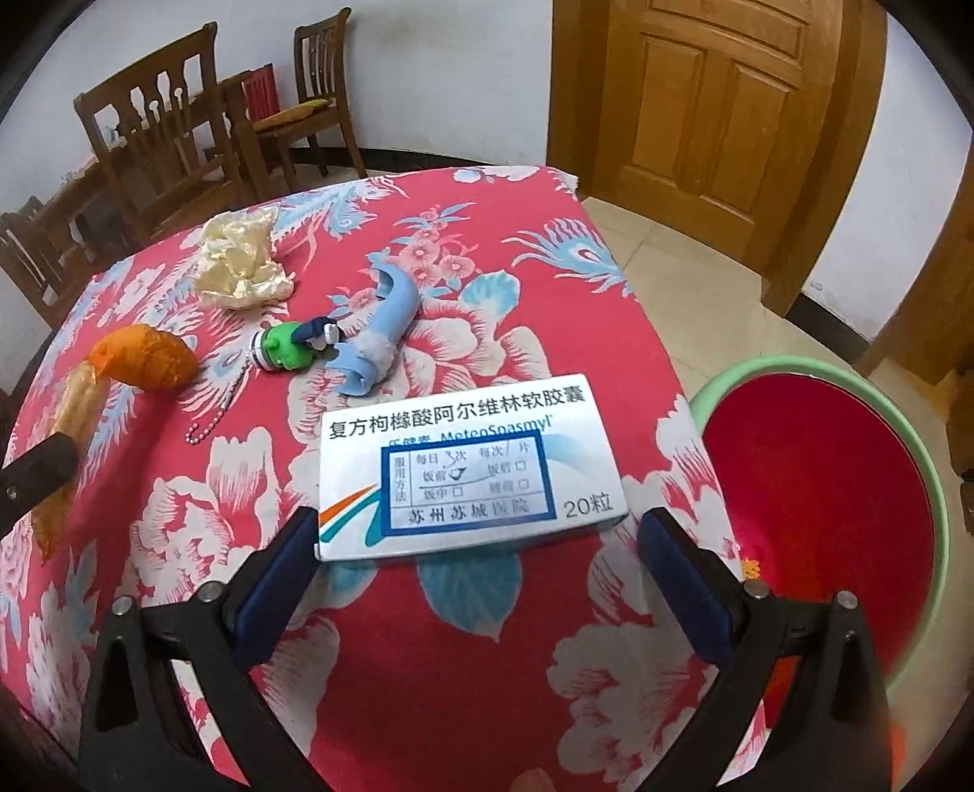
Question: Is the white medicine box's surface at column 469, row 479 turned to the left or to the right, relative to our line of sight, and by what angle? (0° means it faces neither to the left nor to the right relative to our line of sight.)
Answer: 4 degrees left.

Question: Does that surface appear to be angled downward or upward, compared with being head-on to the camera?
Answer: Up.

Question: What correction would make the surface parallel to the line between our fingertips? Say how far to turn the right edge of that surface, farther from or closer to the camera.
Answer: Turn it 2 degrees farther from the camera.

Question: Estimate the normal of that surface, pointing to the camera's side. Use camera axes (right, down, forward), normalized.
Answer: [-0.02, -0.53, -0.84]

